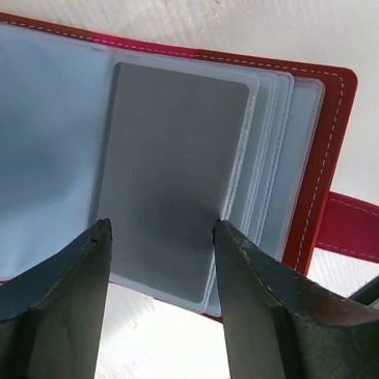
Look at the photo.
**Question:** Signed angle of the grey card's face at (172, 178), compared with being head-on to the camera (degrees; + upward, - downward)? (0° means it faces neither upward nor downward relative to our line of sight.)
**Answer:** -4

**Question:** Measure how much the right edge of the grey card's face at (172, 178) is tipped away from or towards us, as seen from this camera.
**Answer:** 24 degrees towards us

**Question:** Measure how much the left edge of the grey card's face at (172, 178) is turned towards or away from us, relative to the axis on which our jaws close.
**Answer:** 25 degrees away from us

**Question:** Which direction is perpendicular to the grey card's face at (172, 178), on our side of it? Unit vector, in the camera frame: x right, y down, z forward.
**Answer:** (-0.37, 0.09, -0.93)

